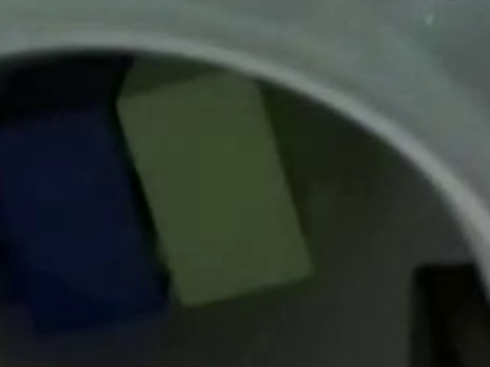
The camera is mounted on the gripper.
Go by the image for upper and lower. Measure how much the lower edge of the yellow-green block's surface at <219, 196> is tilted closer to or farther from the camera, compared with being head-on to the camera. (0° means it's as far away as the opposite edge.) 18° farther
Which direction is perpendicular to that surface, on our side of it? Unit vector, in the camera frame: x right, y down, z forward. (-0.05, 0.30, -0.95)
